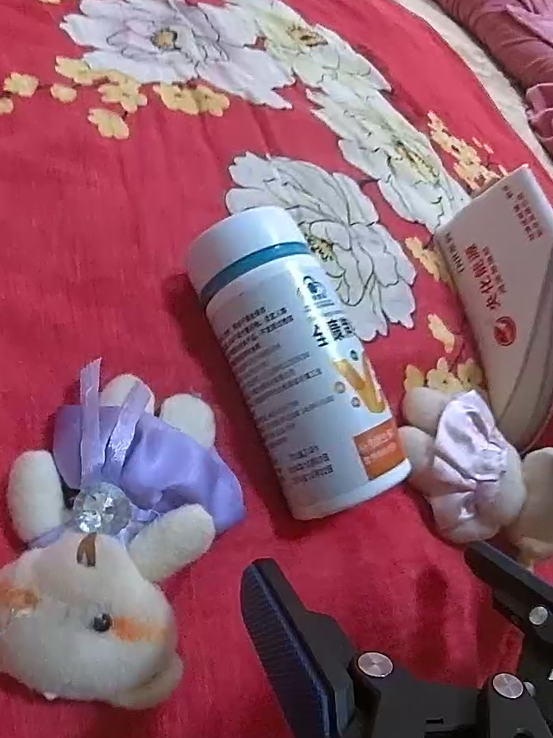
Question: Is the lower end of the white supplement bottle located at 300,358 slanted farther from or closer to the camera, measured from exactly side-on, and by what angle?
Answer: 8 deg closer

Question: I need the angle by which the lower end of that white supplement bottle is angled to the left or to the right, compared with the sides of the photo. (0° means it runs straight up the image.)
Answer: 24 deg right

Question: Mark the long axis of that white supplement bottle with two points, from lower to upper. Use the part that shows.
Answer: 357,506 and 228,216

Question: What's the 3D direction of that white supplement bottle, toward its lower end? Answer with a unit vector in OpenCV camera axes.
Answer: (0.40, 0.91, -0.12)

